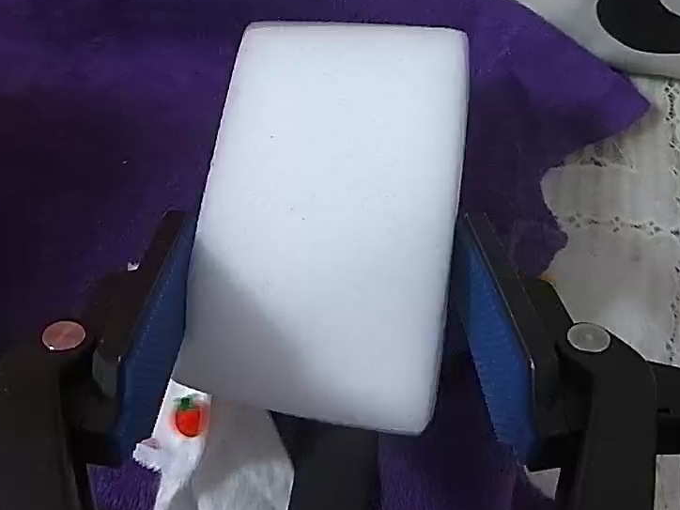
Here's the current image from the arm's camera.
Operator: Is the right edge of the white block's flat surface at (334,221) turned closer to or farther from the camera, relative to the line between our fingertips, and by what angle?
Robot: closer by 10 degrees
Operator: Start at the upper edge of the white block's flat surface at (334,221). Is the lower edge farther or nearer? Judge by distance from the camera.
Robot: nearer
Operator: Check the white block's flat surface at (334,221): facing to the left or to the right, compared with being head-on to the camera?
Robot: left
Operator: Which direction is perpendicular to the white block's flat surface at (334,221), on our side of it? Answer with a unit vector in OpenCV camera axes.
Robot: x=-0.15, y=-0.08, z=-0.99
